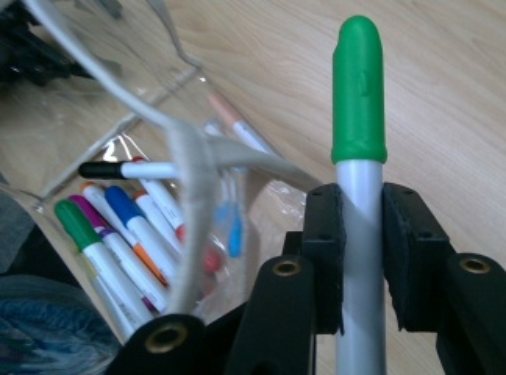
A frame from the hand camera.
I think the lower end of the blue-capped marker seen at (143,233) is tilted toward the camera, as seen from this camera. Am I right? yes
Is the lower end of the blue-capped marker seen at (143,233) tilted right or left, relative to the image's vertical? right
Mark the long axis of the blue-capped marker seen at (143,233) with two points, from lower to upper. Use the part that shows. (177,277) and (108,187)
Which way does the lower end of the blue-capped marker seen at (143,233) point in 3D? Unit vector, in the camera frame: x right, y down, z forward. (0.61, 0.65, -0.46)
